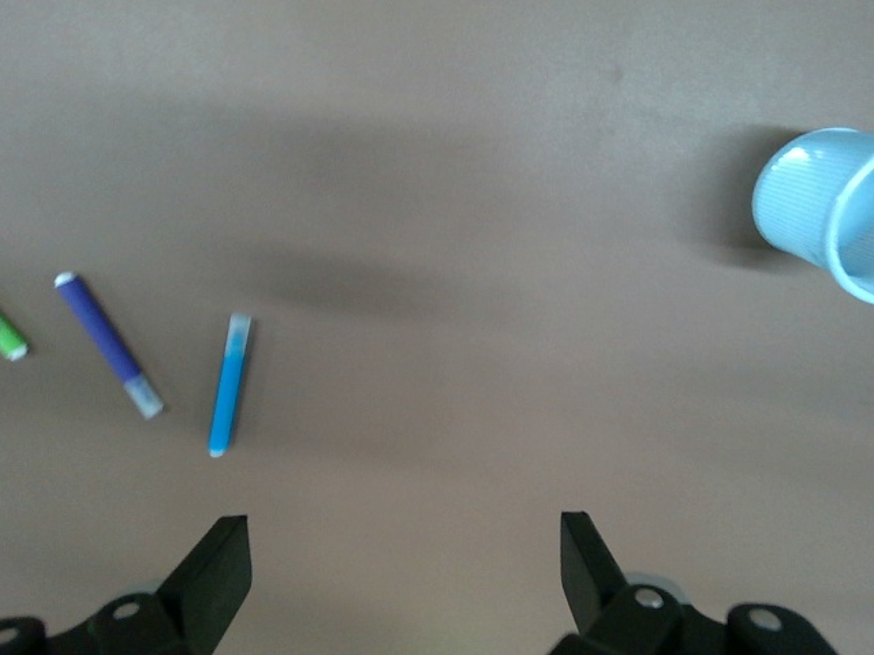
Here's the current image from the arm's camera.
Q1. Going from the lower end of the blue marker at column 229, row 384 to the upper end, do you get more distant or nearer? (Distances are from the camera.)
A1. Nearer.

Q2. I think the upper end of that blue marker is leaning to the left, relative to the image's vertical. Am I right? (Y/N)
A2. N

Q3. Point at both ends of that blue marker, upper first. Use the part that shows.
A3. column 241, row 313 and column 216, row 456

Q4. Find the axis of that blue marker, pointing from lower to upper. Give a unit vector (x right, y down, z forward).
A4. [0.29, -0.90, -0.33]

